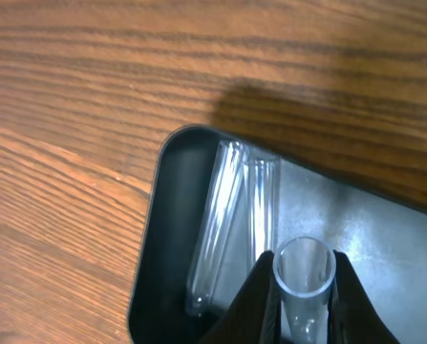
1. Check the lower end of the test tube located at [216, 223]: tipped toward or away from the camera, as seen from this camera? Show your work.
Ends: lower [194, 315]; upper [236, 141]
Axis, upper to lower (right, down, forward): x=-0.21, y=0.93, z=0.32
Result: Away.
